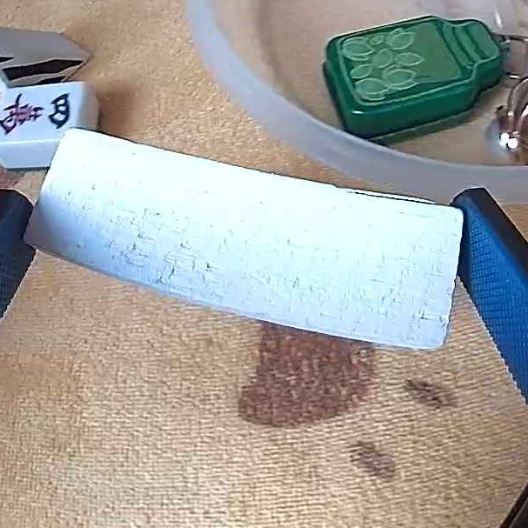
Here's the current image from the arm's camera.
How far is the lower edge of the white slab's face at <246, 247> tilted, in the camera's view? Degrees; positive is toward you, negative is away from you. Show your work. Normal (right, down, forward): x=-0.08, y=-0.08, z=-0.99
Result: 7
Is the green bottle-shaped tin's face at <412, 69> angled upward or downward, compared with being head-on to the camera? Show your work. Normal (right, down, forward): x=-0.14, y=-0.39, z=-0.91
Result: Upward
